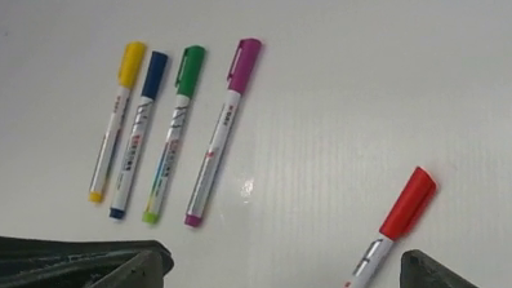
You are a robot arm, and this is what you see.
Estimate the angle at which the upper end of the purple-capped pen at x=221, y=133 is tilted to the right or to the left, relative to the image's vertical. to the right by 18°
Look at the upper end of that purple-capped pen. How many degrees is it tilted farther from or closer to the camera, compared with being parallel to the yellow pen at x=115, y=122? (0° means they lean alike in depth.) closer to the camera by 4°
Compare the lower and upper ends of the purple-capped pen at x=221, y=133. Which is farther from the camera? the upper end
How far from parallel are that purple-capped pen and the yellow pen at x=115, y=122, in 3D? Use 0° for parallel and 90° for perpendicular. 6°
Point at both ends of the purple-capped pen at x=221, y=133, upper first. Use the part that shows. x=252, y=38 and x=190, y=225
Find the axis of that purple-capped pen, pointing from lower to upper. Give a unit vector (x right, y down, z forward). (0.31, -0.93, 0.19)
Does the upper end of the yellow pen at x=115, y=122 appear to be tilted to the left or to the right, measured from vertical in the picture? to the right
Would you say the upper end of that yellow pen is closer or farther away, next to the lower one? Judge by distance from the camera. farther away
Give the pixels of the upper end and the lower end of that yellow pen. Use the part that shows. x=137, y=42 and x=93, y=201
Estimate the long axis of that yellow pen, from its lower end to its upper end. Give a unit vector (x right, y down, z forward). (0.22, -0.94, 0.24)
